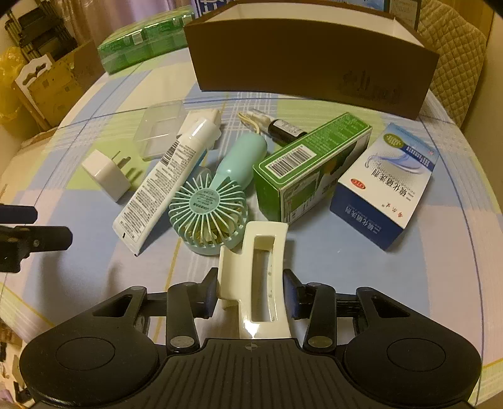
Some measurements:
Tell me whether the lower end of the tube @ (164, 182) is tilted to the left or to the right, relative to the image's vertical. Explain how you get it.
Ends: lower (121, 246); upper (211, 121)
Result: left
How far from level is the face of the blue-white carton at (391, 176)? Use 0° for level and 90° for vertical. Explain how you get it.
Normal (right, down, forward): [-0.10, -0.55, -0.83]
Up: [-0.10, -0.55, -0.83]
Result: 1°
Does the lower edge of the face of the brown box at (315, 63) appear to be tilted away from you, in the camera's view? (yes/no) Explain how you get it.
Normal (right, down, forward): [-0.26, 0.84, -0.48]
Result: yes
